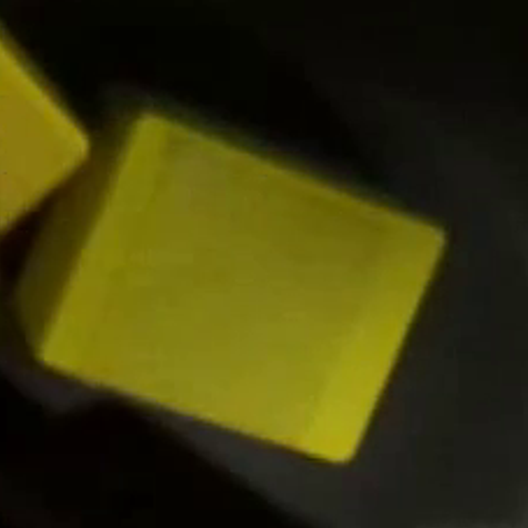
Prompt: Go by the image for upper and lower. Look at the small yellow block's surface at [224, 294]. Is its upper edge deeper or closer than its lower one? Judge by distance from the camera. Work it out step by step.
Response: Normal (right, down, forward): (0.29, 0.36, -0.89)
Result: closer

